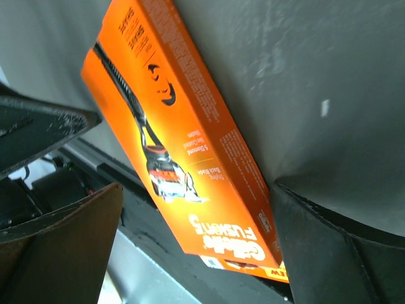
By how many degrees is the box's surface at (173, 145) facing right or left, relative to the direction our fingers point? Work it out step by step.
Normal (right, down, forward): [-0.63, 0.45, -0.64]
Fingers: [0.00, -0.76, 0.65]
Result: Left by 40°
